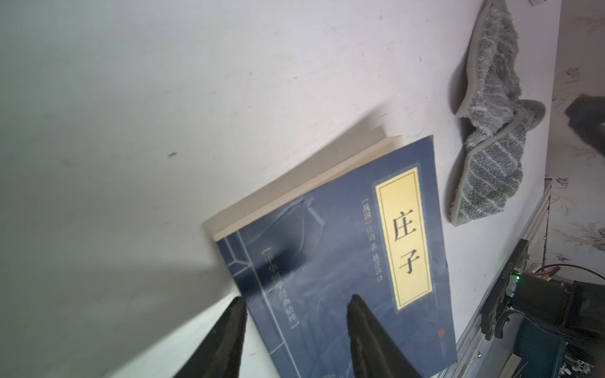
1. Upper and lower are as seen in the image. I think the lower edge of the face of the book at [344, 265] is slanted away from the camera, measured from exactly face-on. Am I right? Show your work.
Normal (right, down, forward): (0.34, 0.22, -0.92)
Result: yes
